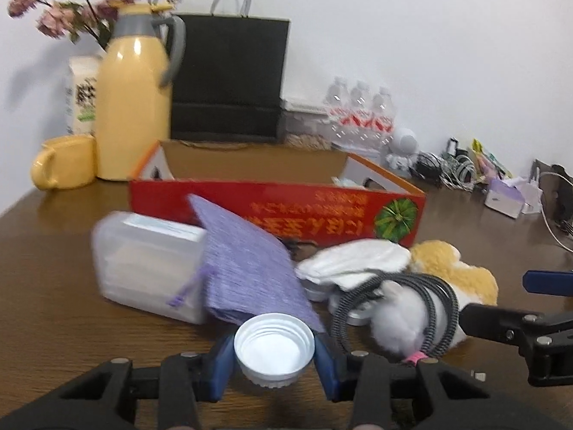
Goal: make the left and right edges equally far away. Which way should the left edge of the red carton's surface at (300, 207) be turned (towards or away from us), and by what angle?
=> Turn it 18 degrees away from us.
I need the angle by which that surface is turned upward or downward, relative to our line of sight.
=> 24 degrees down.
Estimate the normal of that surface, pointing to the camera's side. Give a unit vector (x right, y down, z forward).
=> (0.25, 0.41, -0.88)
